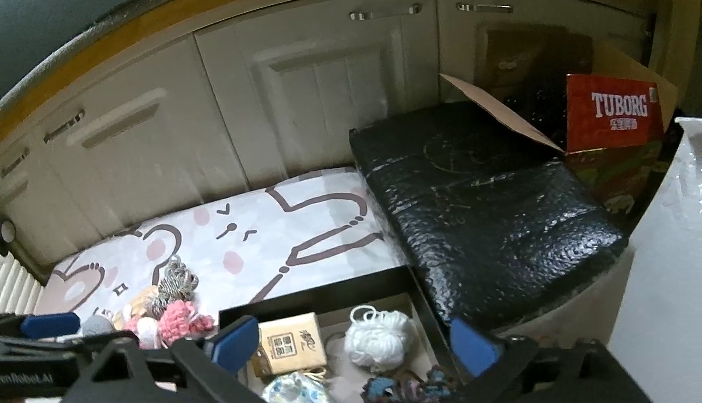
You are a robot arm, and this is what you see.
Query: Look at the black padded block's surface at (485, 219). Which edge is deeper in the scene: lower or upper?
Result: The upper edge
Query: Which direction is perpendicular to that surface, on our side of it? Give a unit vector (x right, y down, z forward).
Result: x=-0.20, y=-0.70, z=-0.69
